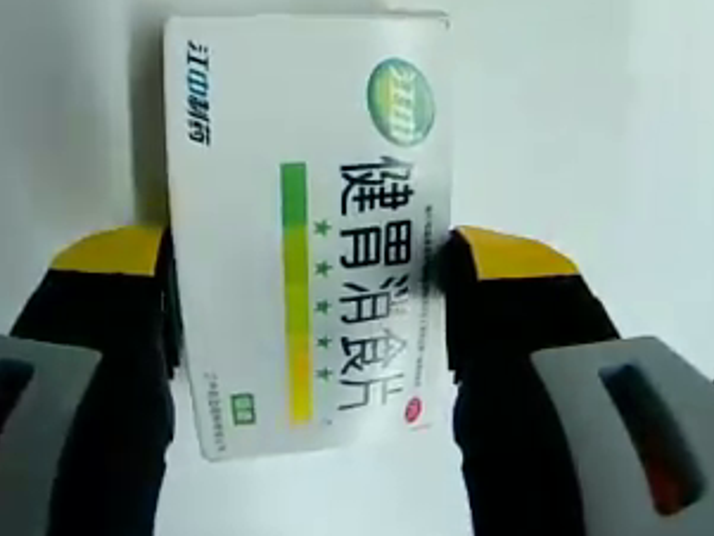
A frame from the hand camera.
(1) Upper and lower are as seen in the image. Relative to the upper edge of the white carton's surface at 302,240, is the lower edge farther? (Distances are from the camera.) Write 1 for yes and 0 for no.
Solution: 1
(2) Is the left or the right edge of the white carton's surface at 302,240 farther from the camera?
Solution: the right edge
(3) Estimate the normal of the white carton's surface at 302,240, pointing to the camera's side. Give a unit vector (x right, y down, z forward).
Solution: x=0.27, y=0.30, z=-0.92
